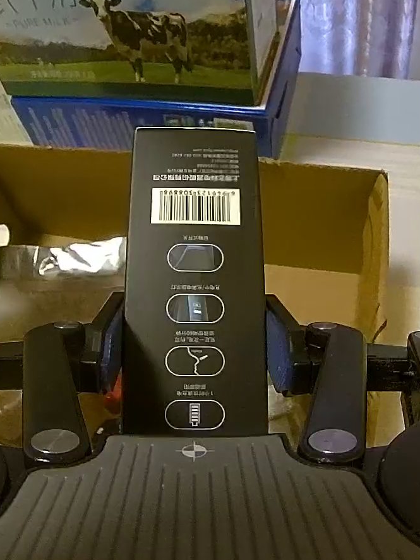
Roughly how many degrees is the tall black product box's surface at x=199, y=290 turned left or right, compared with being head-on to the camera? 1 degree right
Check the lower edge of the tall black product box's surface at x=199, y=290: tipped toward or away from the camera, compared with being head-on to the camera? toward
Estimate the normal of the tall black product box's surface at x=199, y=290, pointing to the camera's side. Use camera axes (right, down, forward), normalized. [0.04, -0.26, -0.97]
